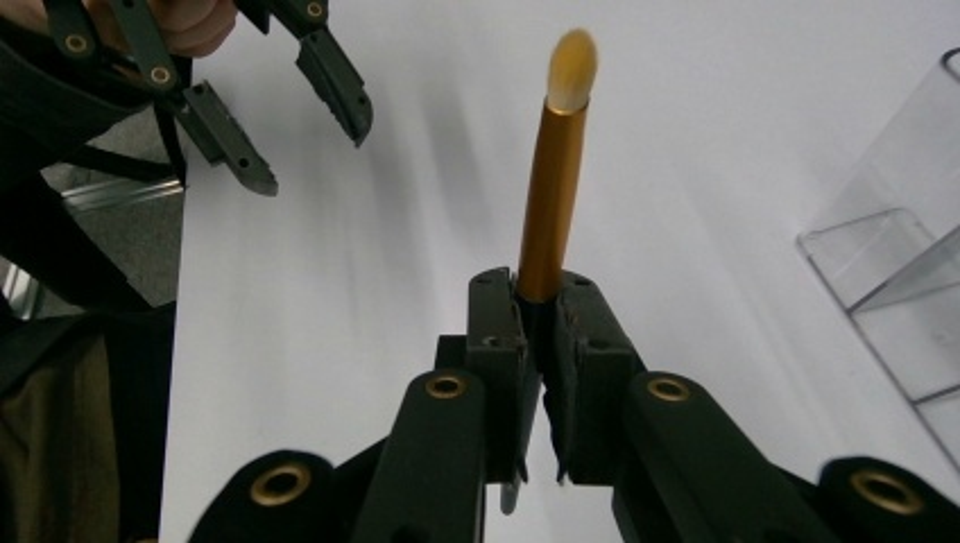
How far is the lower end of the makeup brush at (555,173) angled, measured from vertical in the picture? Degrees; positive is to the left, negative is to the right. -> 9
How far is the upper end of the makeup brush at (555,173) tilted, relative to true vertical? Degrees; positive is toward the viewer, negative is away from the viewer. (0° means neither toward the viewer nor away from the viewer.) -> -34
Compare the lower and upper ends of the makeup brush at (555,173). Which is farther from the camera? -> Lower
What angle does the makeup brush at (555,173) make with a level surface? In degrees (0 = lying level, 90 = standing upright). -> 55°
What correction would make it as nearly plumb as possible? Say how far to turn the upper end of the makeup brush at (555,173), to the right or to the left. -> Turn it left by 9°
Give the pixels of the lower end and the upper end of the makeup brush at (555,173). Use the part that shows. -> (536,302) and (577,29)
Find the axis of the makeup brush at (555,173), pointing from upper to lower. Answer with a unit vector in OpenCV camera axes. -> (-0.08, 0.88, 0.47)
